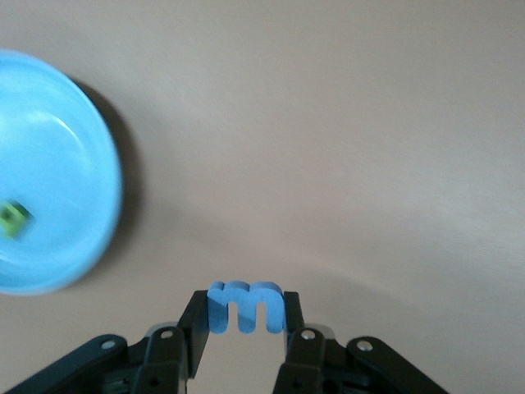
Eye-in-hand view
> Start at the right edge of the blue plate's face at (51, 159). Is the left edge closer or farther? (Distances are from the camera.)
farther
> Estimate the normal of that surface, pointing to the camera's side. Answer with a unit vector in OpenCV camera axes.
x=-0.12, y=0.09, z=-0.99
